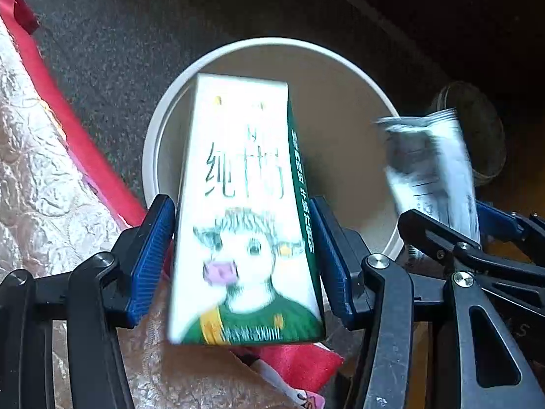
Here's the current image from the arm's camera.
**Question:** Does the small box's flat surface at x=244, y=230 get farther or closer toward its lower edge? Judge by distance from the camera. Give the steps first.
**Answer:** Normal (right, down, forward): x=0.15, y=-0.41, z=-0.90
Result: Closer.

